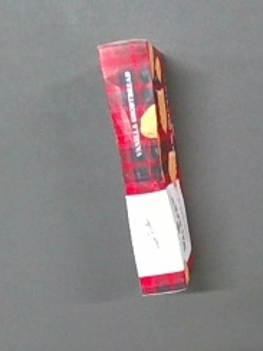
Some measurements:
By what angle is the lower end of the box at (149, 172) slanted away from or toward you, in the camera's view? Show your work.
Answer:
Ends: lower (167, 292); upper (130, 40)
Axis, upper to lower (right, down, forward): (0.14, 0.99, 0.07)
Result: 4 degrees away
